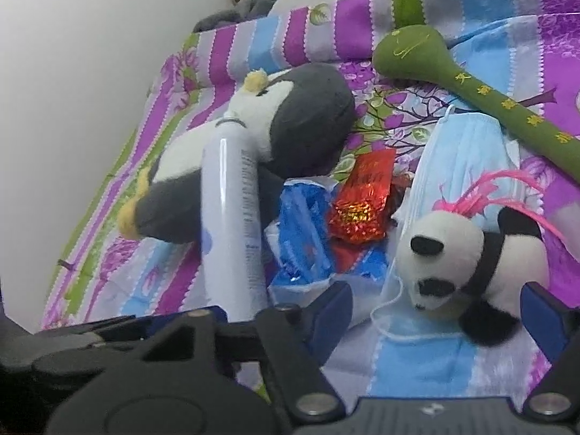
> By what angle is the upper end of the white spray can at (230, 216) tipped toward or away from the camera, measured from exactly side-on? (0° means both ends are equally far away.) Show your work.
Ends: upper (230, 111); lower (239, 321)
Axis, lower to upper (right, down, forward): [-0.09, -0.94, 0.33]
Result: Away by 22 degrees
